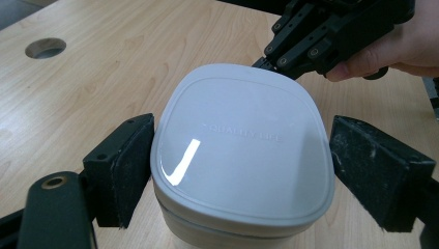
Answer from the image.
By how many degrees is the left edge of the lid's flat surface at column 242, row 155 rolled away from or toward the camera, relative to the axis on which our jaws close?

Toward the camera by 4°.

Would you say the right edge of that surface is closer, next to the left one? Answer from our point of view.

No.

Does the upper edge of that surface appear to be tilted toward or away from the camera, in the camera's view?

Away from the camera.

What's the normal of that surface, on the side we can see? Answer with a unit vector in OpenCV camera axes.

x=0.07, y=-0.53, z=-0.84

